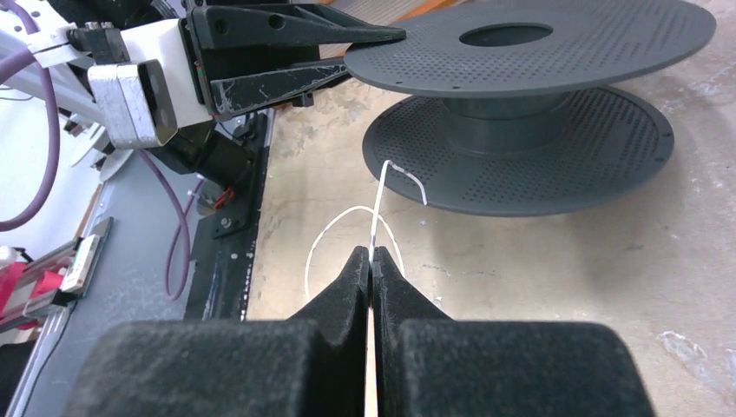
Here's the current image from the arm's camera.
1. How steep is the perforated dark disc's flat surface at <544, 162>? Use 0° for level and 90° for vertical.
29°
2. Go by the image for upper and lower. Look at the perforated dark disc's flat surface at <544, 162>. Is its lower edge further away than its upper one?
Nope
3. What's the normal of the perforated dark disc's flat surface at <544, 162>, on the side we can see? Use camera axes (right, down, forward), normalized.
[-0.17, -0.76, -0.63]
